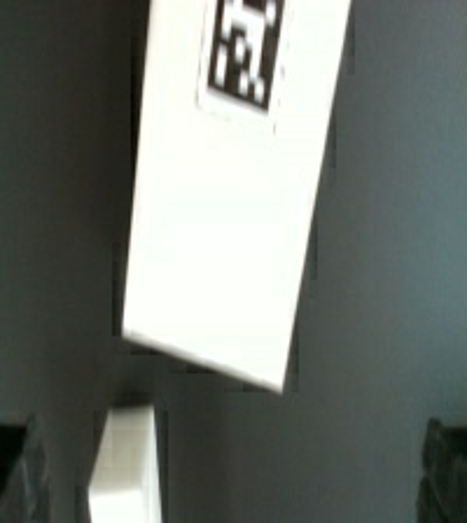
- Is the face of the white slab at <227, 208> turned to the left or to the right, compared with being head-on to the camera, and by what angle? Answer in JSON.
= {"direction": "right", "degrees": 3}
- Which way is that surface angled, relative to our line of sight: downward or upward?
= Down
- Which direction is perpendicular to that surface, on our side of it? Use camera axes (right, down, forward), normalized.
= [0.07, 0.32, -0.95]
